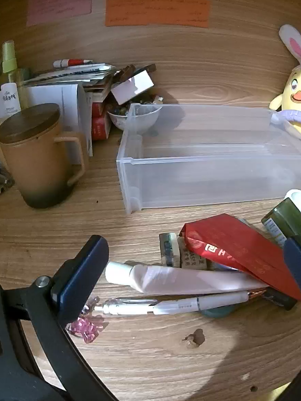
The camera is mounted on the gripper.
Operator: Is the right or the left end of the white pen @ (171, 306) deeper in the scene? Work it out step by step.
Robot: Ends: left (93, 306); right (249, 294)
Axis, right to left (right, down, forward): x=-0.96, y=0.15, z=0.24
Result: left
